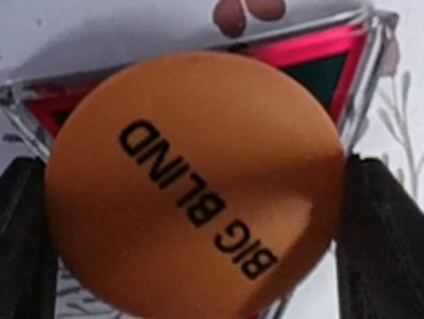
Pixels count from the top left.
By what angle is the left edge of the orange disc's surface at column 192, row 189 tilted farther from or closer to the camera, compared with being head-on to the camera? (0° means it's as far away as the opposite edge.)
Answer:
2 deg closer
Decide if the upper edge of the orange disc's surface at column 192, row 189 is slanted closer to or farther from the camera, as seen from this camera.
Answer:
closer
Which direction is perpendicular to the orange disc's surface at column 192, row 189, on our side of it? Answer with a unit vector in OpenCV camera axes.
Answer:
[0.07, 0.21, -0.98]
